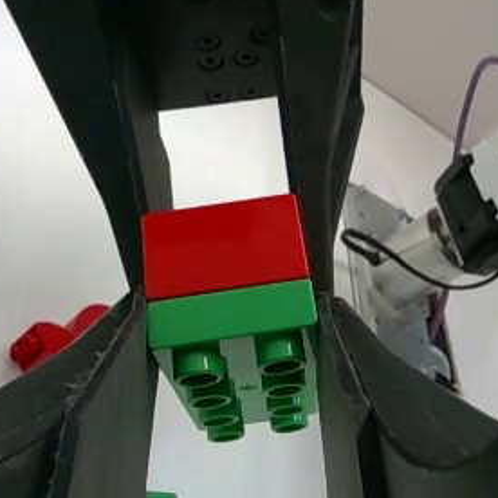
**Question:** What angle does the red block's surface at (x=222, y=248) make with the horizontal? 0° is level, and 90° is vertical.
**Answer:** 44 degrees

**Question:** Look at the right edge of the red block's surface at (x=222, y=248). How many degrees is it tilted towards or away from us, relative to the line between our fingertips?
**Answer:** 3 degrees towards us

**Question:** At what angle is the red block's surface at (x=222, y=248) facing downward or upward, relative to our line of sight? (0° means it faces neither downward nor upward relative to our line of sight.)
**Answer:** 29 degrees upward

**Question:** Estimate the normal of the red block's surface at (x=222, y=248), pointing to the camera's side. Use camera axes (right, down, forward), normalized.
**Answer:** [-0.09, -0.48, -0.87]

